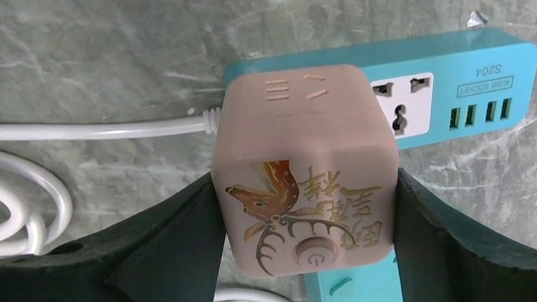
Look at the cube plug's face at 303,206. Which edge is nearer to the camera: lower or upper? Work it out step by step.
Normal (right, down, forward): x=0.00, y=0.55, z=-0.84
Result: upper
